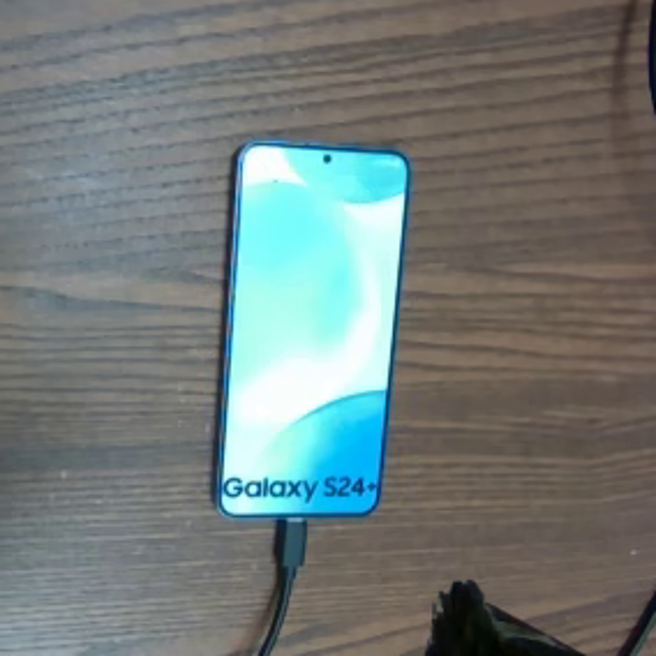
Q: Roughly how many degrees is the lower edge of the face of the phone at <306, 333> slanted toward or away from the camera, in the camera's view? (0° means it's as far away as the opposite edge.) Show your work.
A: Normal (right, down, forward): x=0.43, y=0.10, z=-0.90
Result: 6° away from the camera.
